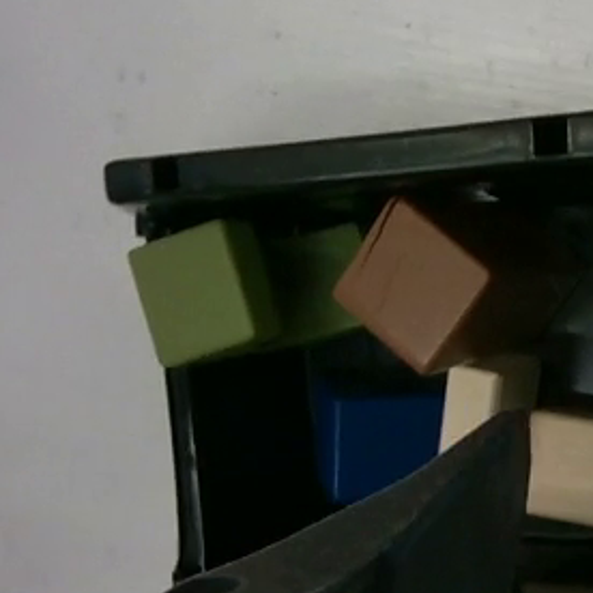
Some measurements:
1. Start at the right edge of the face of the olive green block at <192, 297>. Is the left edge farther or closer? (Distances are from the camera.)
farther
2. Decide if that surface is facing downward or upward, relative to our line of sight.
down
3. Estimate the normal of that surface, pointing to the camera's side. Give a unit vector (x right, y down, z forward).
x=-0.60, y=0.13, z=-0.79
